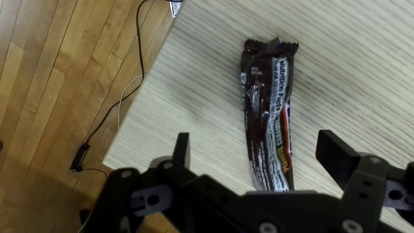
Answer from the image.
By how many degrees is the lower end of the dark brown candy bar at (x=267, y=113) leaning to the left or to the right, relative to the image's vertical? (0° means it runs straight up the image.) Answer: 2° right
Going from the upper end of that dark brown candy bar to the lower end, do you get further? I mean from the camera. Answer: yes
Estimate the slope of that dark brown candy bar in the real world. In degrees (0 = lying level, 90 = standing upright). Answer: 1°
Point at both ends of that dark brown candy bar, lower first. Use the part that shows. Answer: (x=270, y=191) and (x=265, y=36)
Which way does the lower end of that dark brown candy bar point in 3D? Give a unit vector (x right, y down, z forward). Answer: x=0.14, y=0.90, z=0.41
